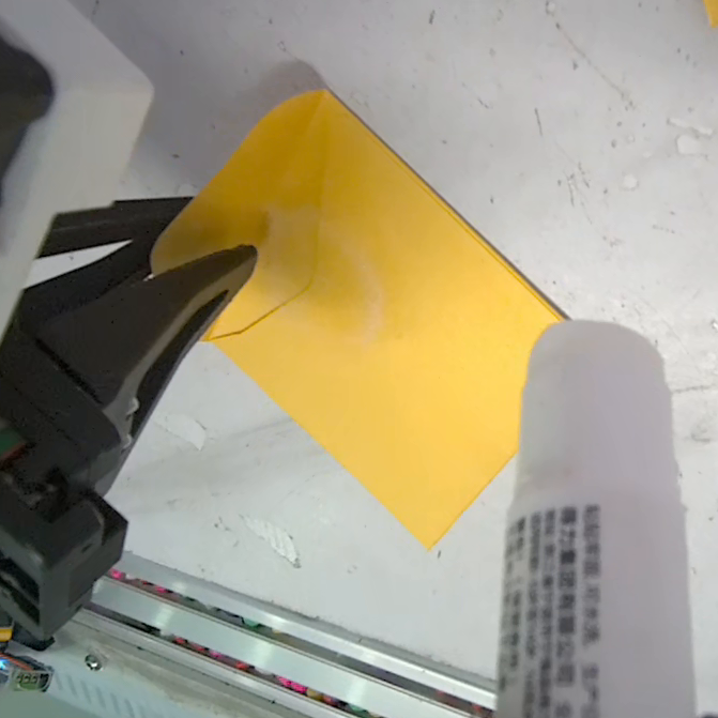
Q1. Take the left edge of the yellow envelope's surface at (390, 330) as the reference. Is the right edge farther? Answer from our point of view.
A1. no

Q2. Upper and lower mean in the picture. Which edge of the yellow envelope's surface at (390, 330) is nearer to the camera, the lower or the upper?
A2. upper

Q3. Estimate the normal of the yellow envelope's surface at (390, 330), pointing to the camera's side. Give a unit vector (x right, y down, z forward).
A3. (-0.55, 0.42, -0.72)

